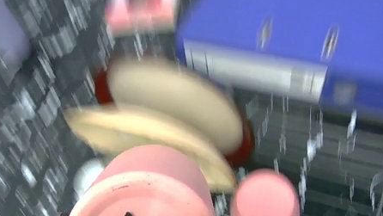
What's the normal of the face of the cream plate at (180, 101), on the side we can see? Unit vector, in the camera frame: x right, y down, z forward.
[-0.36, 0.76, -0.54]
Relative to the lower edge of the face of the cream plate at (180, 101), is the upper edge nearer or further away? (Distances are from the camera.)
nearer
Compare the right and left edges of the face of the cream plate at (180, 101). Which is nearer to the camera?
right
